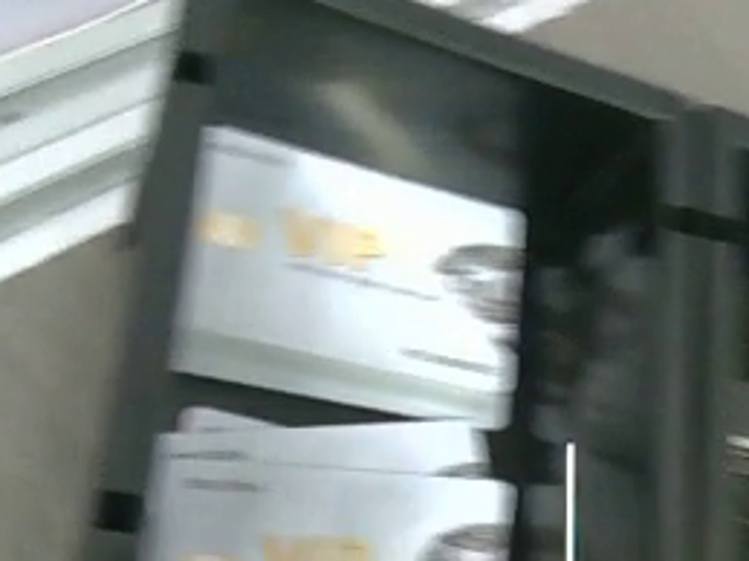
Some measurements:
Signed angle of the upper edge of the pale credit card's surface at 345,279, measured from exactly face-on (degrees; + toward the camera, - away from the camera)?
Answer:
-17
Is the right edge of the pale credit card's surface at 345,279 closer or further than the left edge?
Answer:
Further
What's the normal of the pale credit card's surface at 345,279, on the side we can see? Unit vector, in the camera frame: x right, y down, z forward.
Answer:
x=0.26, y=-0.28, z=-0.93
